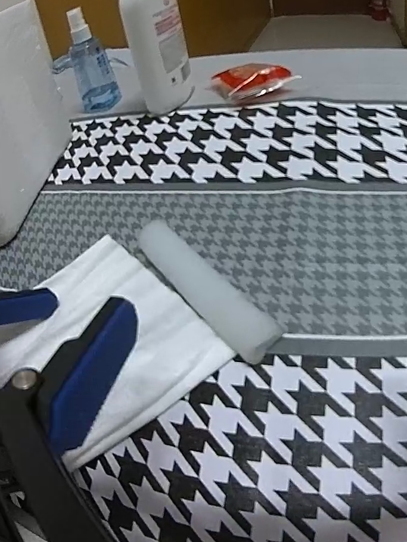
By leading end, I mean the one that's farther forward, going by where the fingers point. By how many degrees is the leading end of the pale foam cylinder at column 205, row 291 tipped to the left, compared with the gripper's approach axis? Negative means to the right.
48

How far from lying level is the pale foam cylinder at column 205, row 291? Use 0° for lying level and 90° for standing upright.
1 degree

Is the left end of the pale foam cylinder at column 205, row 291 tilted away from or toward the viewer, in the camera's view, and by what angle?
37 degrees away

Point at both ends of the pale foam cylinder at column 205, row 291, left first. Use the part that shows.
column 144, row 228 and column 270, row 350

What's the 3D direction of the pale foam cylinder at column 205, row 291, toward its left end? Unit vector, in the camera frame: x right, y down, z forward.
x=-0.58, y=-0.55, z=0.60

